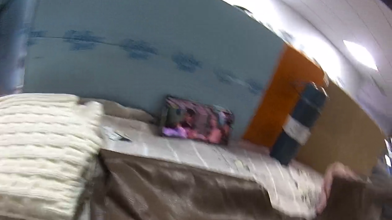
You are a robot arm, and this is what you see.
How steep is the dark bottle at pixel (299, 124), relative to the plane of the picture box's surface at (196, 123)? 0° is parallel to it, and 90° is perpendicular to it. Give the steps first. Ends: upper (318, 85); lower (278, 162)
Axis, lower to upper (right, down, forward): x=0.36, y=-0.90, z=-0.23
Other normal: x=0.58, y=0.02, z=-0.82
Result: 22 deg
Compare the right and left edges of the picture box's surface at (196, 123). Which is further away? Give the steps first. Normal (right, down, forward): x=0.58, y=0.02, z=-0.82
Result: Right
